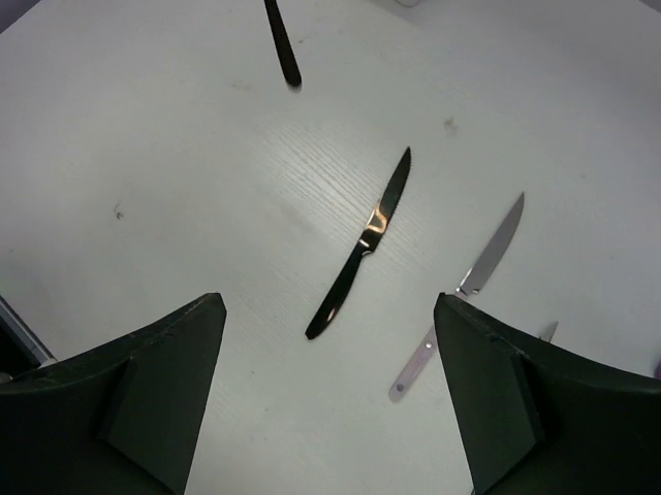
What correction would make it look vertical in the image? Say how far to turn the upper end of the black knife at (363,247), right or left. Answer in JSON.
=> {"turn": "left", "degrees": 29}
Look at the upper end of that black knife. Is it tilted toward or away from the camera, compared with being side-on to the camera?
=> Away.
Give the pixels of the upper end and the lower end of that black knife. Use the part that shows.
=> (416,151) and (312,340)
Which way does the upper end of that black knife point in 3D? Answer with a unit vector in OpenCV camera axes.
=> (0.49, -0.85, 0.19)
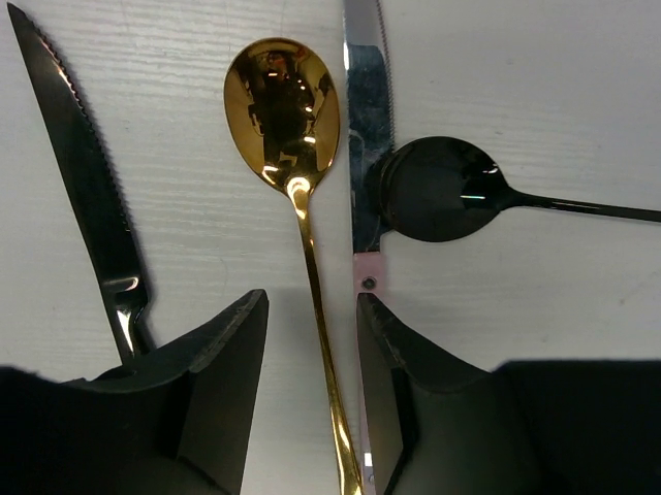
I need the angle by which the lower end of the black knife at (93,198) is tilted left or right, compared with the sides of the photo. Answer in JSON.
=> {"direction": "right", "degrees": 19}
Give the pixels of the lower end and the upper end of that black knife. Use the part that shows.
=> (148,354) and (25,5)
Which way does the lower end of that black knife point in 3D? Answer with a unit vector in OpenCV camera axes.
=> (0.23, 0.96, 0.19)
